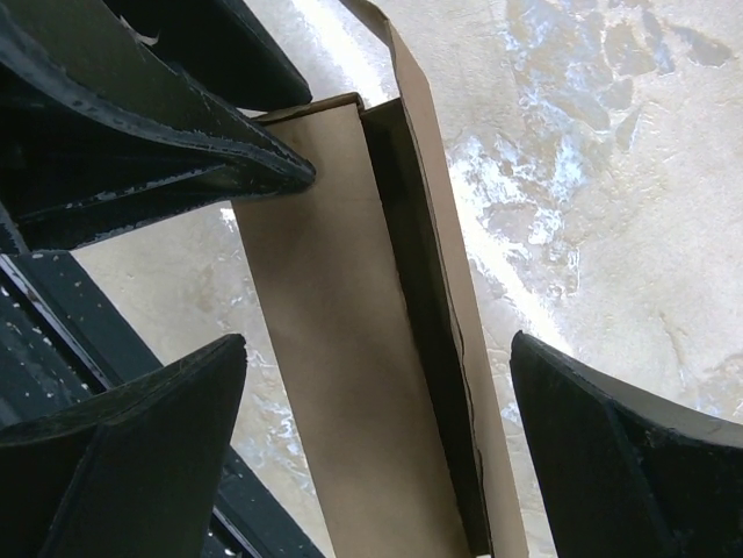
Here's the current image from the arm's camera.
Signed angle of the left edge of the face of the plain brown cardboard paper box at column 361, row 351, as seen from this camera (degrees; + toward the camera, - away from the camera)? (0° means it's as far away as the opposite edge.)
-4
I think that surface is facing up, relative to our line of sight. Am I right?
No
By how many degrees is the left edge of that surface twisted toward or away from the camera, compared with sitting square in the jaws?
Away by 1°
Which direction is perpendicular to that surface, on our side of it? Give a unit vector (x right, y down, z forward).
x=-0.05, y=0.11, z=-0.99
